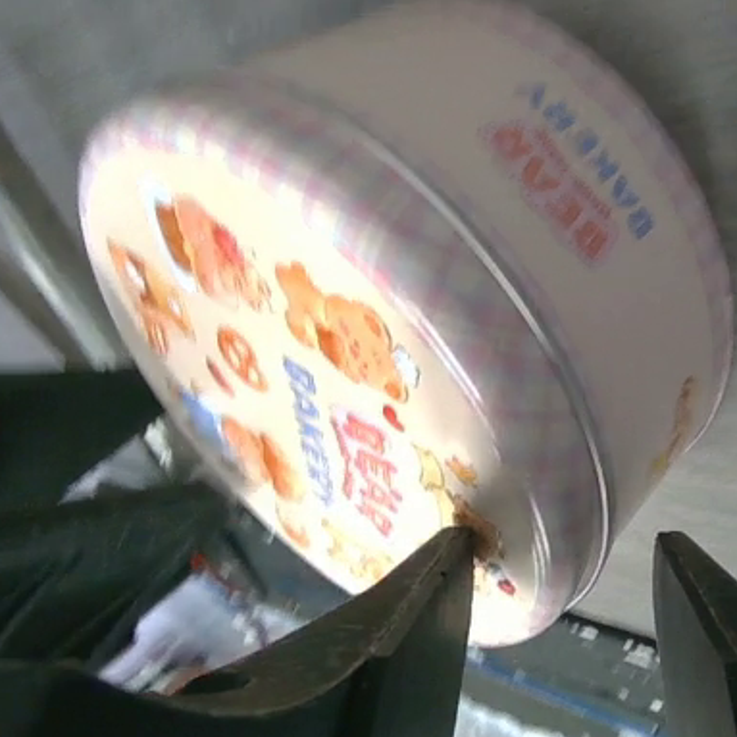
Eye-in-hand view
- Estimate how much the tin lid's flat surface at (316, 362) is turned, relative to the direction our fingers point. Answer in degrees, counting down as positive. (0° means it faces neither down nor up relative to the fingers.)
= -4
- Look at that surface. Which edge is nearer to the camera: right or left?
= The right edge
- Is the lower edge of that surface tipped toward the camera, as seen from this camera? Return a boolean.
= False
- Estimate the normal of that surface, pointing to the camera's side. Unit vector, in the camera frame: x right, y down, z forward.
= (-0.68, 0.55, -0.49)
